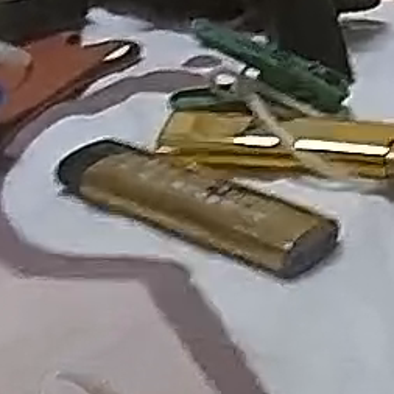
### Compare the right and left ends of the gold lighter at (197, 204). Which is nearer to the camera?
The right end.

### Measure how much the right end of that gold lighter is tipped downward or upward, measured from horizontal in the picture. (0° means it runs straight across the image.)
Downward by 22°.

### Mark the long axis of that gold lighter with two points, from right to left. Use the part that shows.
(330, 260) and (62, 154)

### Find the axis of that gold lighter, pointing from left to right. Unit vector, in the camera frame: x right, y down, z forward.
x=0.75, y=0.29, z=-0.60

